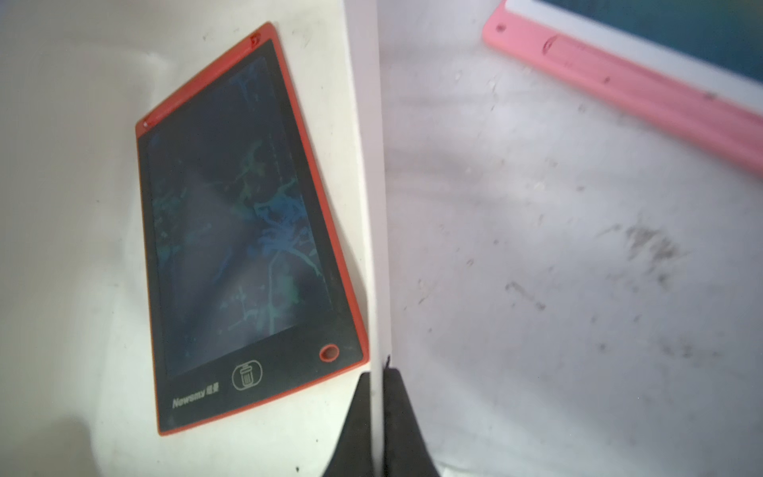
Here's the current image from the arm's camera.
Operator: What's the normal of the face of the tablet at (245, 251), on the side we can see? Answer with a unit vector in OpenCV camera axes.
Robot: x=-0.30, y=-0.10, z=-0.95
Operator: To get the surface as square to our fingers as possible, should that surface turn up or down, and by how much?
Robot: Turn it down by 34°.
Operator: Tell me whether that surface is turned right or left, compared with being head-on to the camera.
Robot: Left.
